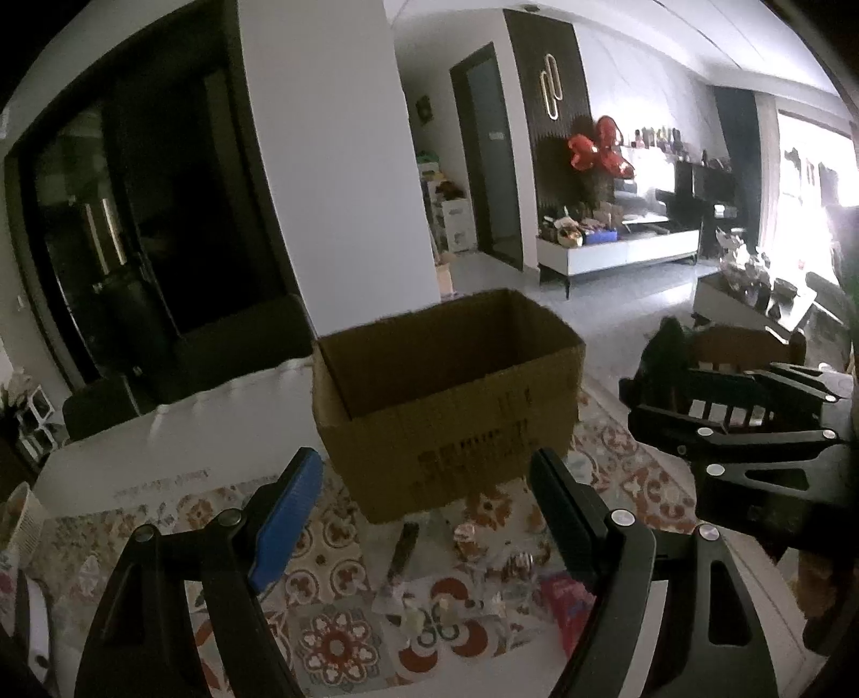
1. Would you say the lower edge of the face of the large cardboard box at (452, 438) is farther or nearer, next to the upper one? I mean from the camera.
Farther.
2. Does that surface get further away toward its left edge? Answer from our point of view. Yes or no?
No.
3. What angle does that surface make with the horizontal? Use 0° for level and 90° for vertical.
89 degrees.
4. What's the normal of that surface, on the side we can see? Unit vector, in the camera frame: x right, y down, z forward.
(0.27, 0.49, -0.83)
